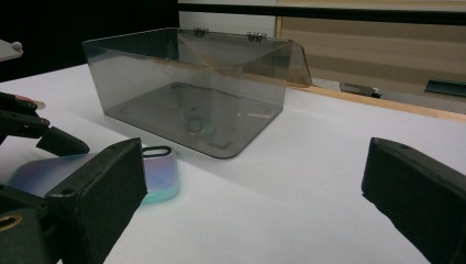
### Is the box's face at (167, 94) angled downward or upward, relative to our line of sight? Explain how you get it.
Normal (right, down, forward): [-0.52, 0.44, -0.74]
Result: Downward.

